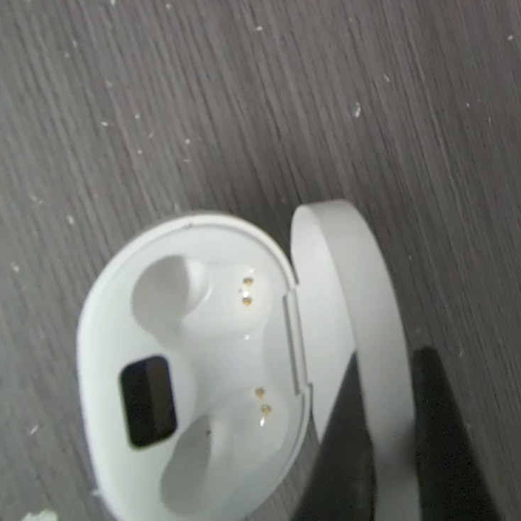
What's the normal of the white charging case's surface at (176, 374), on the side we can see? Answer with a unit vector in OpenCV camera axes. (0.15, 0.17, -0.97)
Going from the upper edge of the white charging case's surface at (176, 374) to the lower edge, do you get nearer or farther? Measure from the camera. farther
